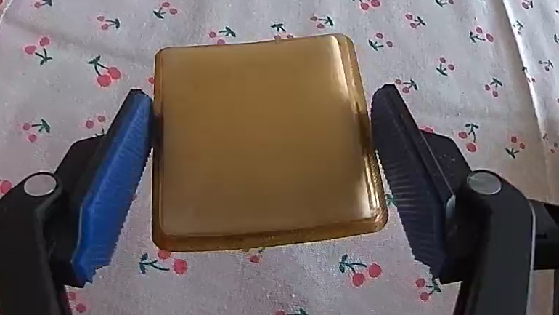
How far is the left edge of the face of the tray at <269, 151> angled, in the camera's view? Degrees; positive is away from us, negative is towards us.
0
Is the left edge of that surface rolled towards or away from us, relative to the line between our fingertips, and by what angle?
2 degrees away from us.
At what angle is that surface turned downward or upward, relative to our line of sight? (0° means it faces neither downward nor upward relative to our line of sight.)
15 degrees upward.
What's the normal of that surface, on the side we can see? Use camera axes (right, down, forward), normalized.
x=0.01, y=-0.25, z=-0.97
